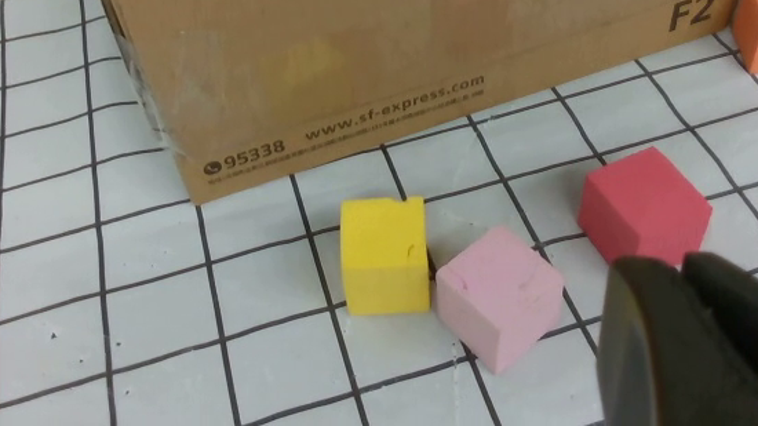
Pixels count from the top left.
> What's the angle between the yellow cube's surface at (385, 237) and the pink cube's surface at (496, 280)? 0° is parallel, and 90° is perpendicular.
1°
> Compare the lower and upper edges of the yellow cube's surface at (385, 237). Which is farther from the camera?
upper
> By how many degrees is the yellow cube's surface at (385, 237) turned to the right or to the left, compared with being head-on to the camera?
3° left
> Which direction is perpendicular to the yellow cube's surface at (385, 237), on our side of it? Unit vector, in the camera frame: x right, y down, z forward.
x=-0.05, y=-0.59, z=-0.81
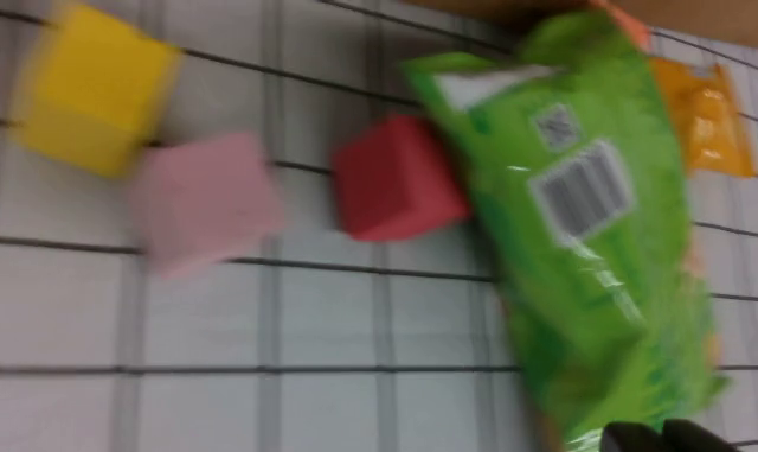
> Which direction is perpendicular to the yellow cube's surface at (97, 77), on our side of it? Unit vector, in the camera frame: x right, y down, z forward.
x=0.46, y=-0.36, z=-0.81
